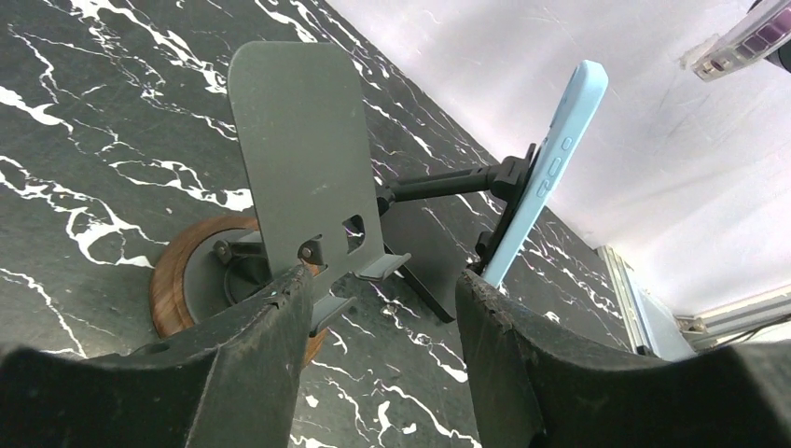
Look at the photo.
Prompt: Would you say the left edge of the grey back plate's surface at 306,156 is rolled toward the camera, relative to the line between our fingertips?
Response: yes

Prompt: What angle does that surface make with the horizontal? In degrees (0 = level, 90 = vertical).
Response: 35 deg

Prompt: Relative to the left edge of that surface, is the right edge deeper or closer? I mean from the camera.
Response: deeper

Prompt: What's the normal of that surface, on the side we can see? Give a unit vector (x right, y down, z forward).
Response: [0.85, 0.07, -0.53]

